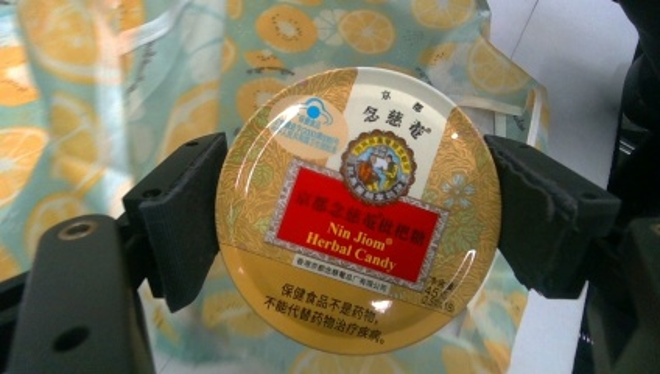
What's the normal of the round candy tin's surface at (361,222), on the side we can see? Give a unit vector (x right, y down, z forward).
[0.06, 0.00, -1.00]
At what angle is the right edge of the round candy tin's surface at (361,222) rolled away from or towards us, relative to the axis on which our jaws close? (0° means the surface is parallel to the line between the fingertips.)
3° away
